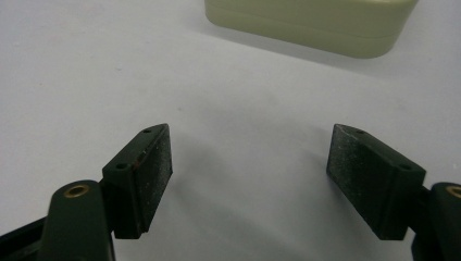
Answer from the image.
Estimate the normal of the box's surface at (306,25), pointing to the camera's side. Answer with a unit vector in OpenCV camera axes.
x=-0.42, y=0.76, z=-0.49
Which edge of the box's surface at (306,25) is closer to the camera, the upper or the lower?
the upper edge
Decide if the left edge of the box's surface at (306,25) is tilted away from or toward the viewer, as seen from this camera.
away from the viewer
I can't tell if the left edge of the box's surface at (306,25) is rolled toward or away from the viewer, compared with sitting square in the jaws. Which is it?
away from the viewer
